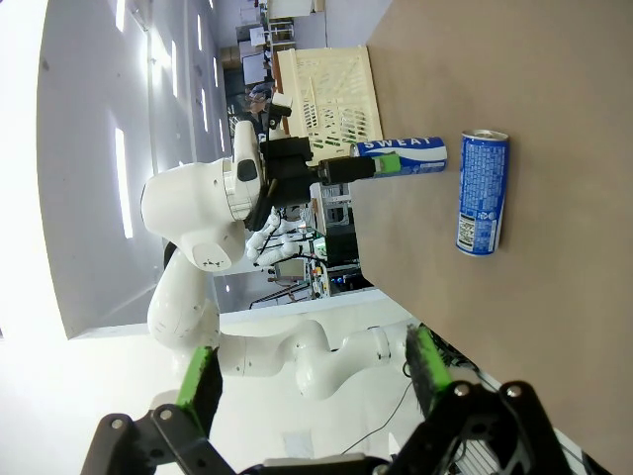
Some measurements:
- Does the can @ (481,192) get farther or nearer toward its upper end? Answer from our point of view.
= Nearer.
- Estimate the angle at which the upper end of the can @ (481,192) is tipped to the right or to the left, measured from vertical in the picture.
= Right by 4 deg.
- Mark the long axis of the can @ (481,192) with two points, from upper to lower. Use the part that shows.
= (483,129) and (475,255)
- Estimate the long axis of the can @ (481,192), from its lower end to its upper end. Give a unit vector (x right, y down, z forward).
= (-0.09, -0.91, -0.41)
